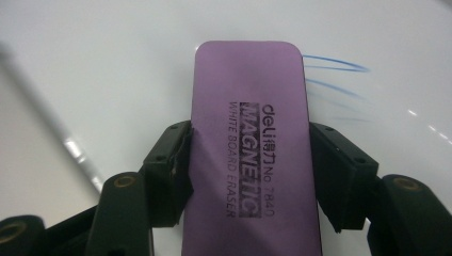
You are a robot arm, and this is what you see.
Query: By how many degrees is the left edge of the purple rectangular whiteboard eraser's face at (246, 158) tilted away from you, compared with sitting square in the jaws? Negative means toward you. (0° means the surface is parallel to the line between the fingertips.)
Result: 3
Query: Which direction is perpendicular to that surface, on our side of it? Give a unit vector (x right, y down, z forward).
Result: x=-0.05, y=-0.25, z=-0.97
